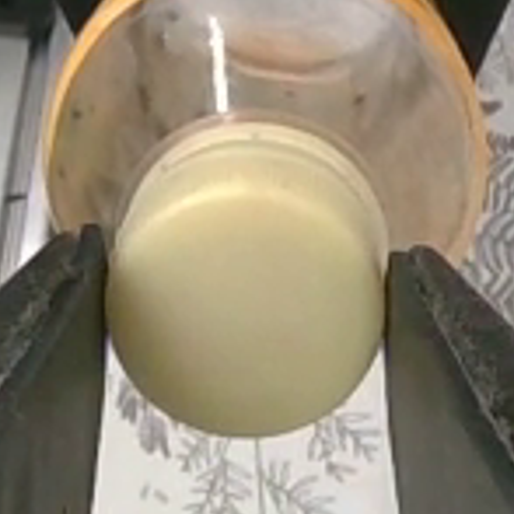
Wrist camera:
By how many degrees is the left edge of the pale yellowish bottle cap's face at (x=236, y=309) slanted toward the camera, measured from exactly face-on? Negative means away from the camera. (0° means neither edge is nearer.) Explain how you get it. Normal (right, down, forward): x=0.00, y=0.45, z=-0.89
Result: -1
